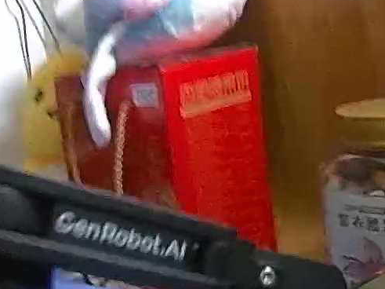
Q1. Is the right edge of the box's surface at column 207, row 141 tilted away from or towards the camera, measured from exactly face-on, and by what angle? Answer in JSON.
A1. {"direction": "away", "degrees": 37}

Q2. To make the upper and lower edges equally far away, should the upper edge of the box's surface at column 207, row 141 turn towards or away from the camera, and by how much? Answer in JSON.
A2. {"turn": "away", "degrees": 4}

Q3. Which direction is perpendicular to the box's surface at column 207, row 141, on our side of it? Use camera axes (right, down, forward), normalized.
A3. x=0.58, y=0.05, z=-0.81

